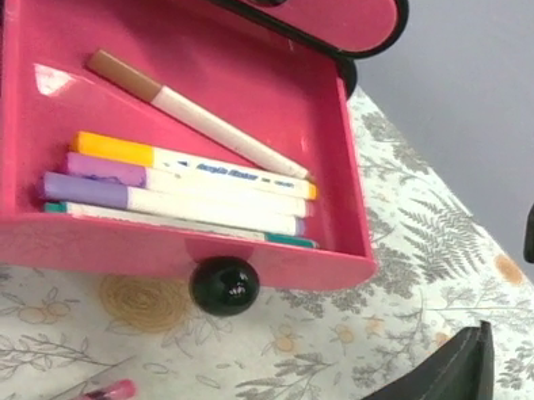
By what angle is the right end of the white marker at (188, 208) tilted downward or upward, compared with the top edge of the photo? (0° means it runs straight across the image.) 10° downward.
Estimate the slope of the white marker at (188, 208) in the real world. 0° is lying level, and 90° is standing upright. 0°.
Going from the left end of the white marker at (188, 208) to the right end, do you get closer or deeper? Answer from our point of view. Deeper.
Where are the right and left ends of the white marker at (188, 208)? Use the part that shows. (304, 228) and (42, 184)
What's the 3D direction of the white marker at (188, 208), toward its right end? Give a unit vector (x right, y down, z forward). [0.86, 0.17, 0.49]
